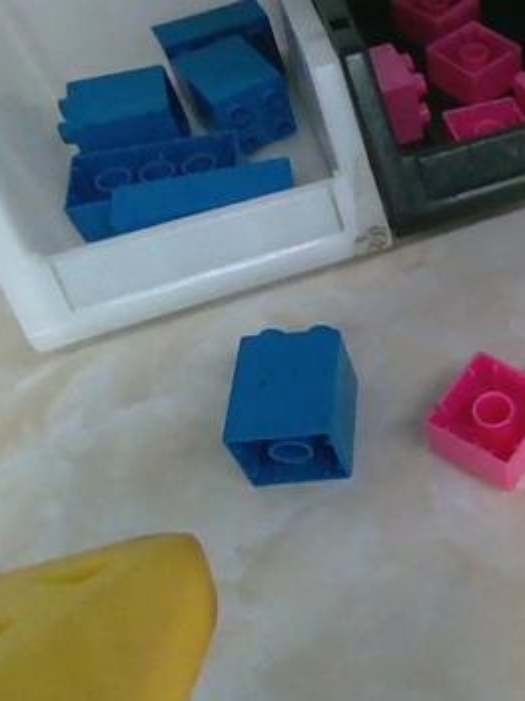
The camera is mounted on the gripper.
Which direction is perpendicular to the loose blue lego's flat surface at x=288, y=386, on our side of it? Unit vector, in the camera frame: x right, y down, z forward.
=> [-0.26, -0.56, -0.79]
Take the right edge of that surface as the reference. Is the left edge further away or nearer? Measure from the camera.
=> Further away.
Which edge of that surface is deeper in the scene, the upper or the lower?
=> The upper edge.
